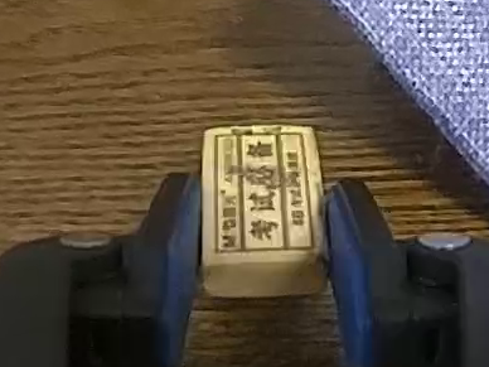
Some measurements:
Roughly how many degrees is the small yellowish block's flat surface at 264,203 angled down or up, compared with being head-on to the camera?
44° up

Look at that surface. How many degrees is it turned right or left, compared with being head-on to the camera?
4° left

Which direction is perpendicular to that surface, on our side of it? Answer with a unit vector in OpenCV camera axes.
x=-0.06, y=-0.71, z=-0.70

